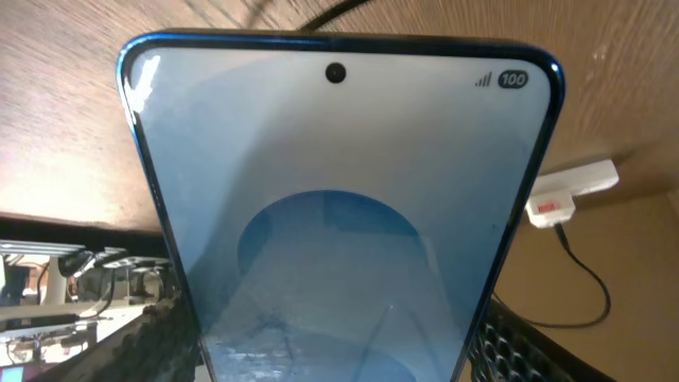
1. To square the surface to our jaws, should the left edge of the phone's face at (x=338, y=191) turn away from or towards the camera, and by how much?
turn it towards the camera by 3 degrees
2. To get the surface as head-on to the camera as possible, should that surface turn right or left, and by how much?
turn it right by 4 degrees
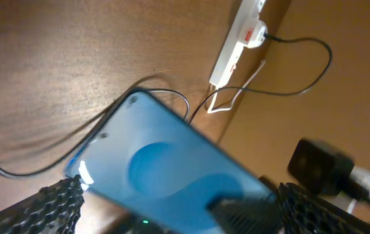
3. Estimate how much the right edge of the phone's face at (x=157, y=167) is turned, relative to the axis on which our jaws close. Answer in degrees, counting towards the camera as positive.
-13
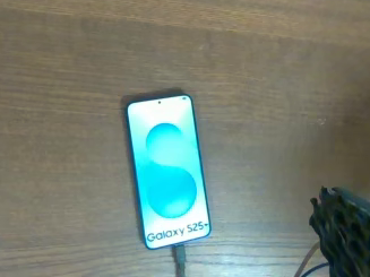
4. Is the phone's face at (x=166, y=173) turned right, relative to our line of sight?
yes
